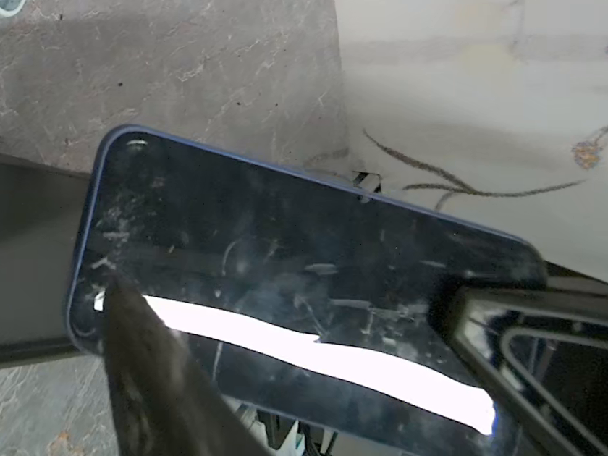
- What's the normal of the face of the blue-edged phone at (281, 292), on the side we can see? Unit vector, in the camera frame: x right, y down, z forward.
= (0.55, 0.29, -0.78)
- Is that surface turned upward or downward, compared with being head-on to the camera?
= down
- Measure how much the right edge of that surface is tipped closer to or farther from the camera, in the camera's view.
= farther by 33°
